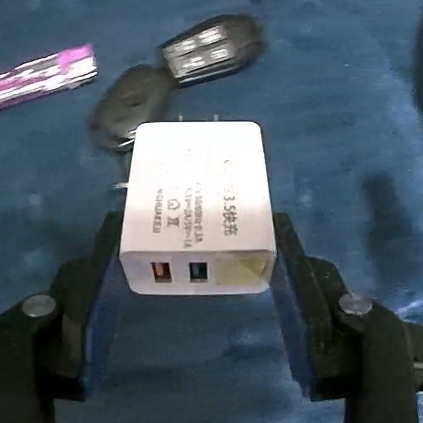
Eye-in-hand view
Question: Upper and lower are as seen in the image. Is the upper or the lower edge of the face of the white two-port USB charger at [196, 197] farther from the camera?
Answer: Upper.

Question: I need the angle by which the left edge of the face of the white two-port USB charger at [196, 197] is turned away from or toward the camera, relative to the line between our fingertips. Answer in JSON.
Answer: {"direction": "none", "degrees": 0}

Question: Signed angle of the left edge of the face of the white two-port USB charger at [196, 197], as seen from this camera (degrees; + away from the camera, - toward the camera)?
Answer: -1

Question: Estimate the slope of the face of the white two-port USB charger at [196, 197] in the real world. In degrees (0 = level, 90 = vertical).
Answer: 20 degrees.

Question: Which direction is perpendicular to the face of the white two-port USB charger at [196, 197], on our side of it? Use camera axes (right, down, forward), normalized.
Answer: [0.04, -0.49, -0.87]

